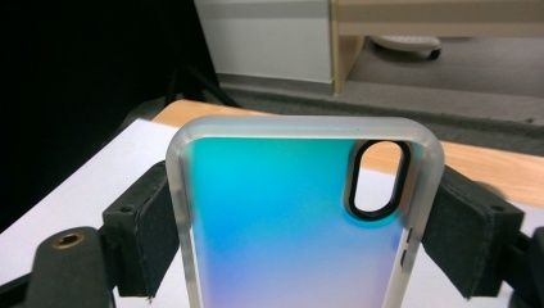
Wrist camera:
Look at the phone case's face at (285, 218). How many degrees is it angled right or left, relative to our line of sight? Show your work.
Normal (right, down, forward): (0.05, 0.40, -0.91)
Result: right by 6 deg

